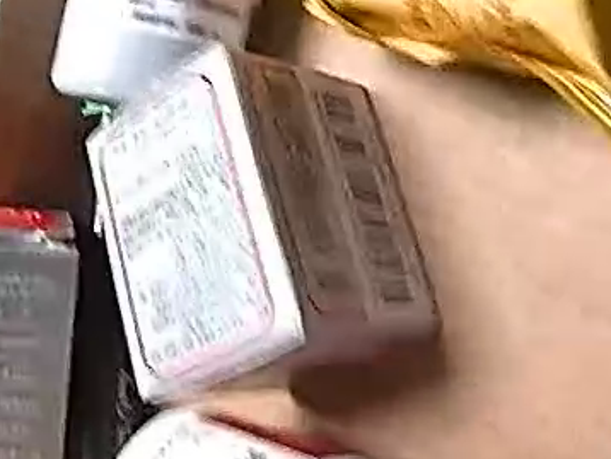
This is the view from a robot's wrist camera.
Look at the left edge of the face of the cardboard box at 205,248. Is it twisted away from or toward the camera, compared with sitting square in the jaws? Away.
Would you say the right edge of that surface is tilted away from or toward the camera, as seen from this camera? Toward.
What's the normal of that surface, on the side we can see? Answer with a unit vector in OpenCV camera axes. [-0.66, -0.01, -0.75]
